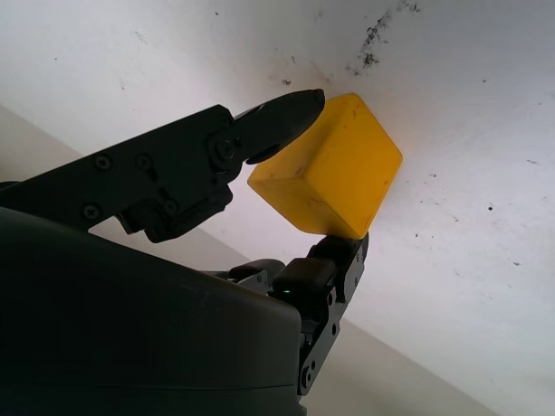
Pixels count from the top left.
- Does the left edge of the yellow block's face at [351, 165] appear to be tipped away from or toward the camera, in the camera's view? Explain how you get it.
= Normal (right, down, forward): x=0.55, y=0.07, z=-0.83
Result: Toward.
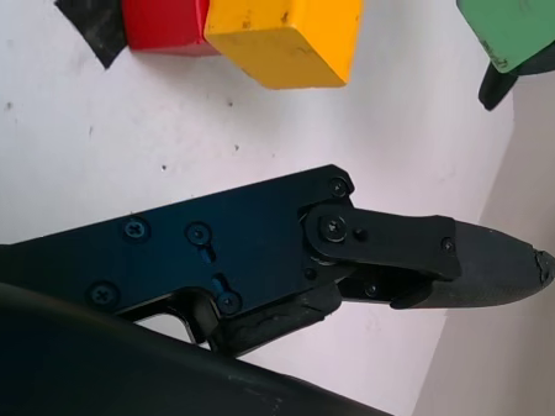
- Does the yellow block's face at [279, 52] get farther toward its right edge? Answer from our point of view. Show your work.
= Normal (right, down, forward): x=-0.19, y=0.96, z=-0.20
Result: Nope.
